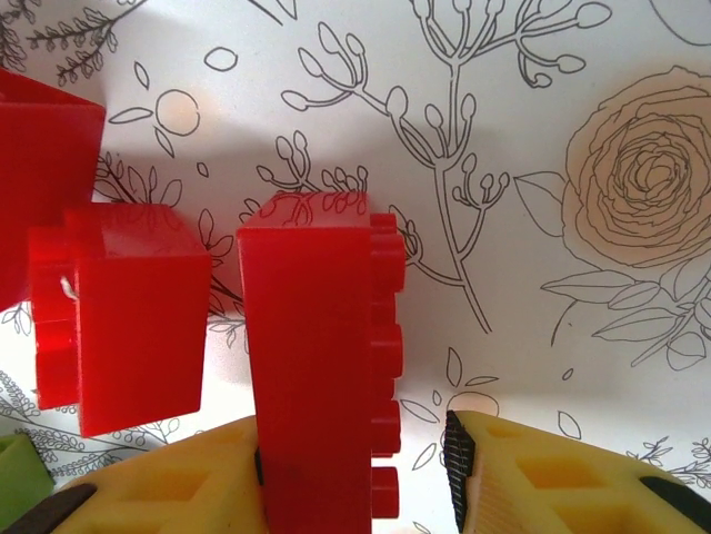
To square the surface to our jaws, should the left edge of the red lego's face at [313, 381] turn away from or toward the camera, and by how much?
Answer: turn it 1 degree away from the camera
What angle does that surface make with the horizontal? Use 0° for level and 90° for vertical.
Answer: 4 degrees
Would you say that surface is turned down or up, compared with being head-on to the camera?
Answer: down
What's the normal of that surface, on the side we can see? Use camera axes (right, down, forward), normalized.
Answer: (0.02, 0.34, -0.94)
